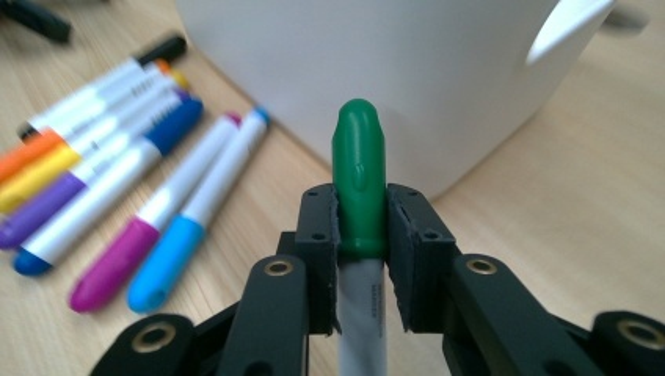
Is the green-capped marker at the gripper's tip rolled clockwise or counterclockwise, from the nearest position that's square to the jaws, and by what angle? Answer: 0°.
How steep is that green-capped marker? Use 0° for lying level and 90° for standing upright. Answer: 27°.
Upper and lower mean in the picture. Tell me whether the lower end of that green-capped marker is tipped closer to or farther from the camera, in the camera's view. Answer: Closer.
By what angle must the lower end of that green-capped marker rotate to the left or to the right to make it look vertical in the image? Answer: 0°.
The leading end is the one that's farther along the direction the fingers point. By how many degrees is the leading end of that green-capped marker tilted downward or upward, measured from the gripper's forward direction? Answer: 63° up.
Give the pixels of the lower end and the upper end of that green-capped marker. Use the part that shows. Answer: (360, 257) and (360, 99)
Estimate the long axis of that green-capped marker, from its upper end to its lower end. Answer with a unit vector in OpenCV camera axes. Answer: x=-0.01, y=0.99, z=-0.16
